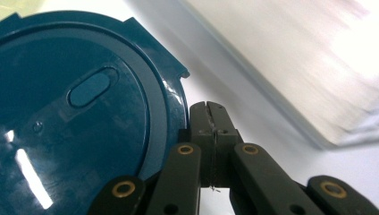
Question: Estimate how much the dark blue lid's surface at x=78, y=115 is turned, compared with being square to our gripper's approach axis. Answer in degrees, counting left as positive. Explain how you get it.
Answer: Normal (right, down, forward): [-0.01, -0.22, -0.98]
Fingers: [-0.01, -0.31, 0.95]
Result: 1

